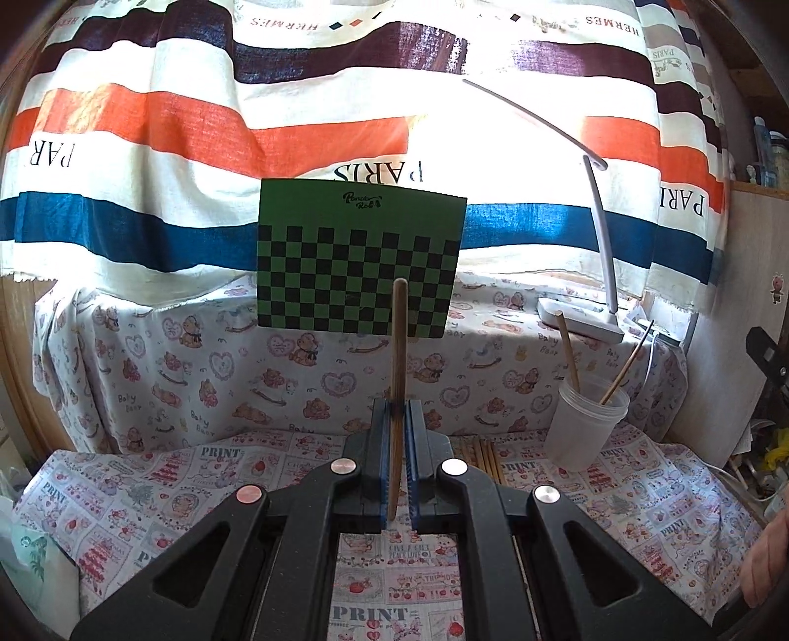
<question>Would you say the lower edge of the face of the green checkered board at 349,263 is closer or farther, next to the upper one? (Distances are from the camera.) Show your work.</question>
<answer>Normal (right, down, forward): [0.12, 0.38, -0.92]
Result: farther</answer>
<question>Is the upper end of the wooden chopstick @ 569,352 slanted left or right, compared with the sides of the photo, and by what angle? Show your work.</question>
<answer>Ends: upper 558,311; lower 577,393
Result: left by 13°</answer>
